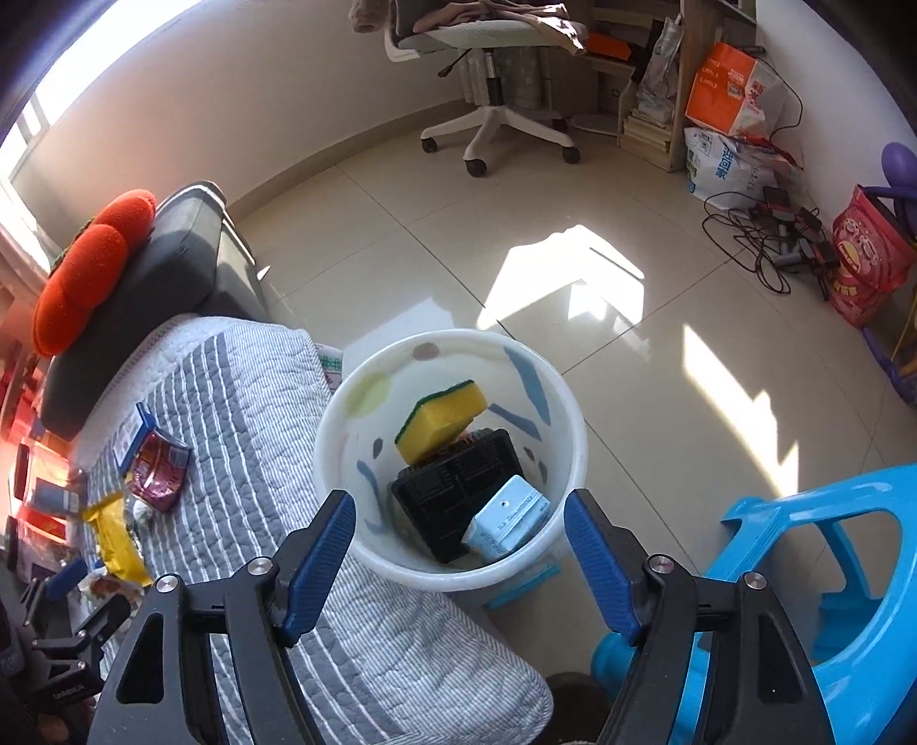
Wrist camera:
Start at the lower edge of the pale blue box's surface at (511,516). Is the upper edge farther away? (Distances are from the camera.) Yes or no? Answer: Yes
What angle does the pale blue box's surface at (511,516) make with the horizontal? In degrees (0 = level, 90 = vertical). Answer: 4 degrees
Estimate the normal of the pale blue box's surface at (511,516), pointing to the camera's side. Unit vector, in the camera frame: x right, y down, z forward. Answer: (-0.09, -0.53, -0.85)
